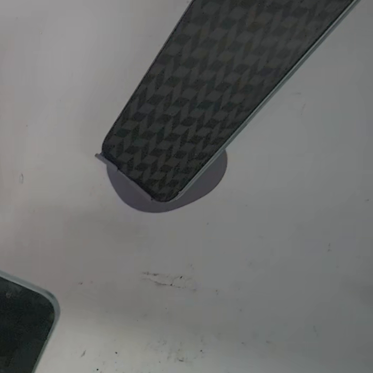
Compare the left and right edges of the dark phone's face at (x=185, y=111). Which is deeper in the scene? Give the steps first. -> Normal (right, down, forward): [-0.29, 0.28, -0.91]
Result: the left edge
